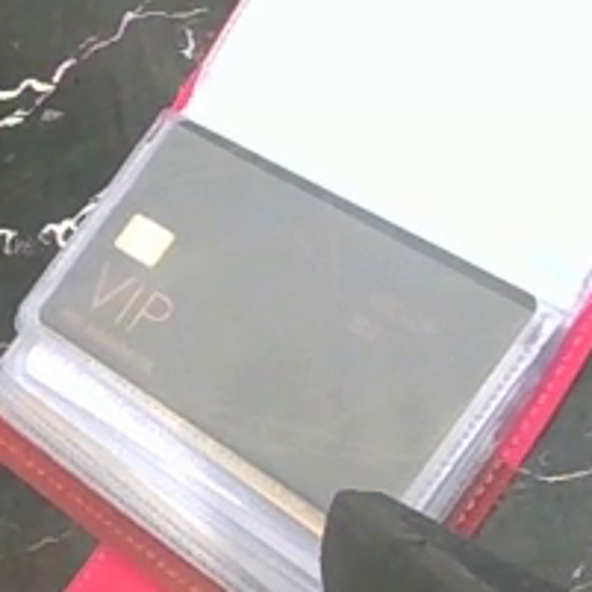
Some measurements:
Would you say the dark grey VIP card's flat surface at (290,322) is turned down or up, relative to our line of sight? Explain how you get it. Normal (right, down, forward): (-0.24, -0.35, -0.90)
Result: up
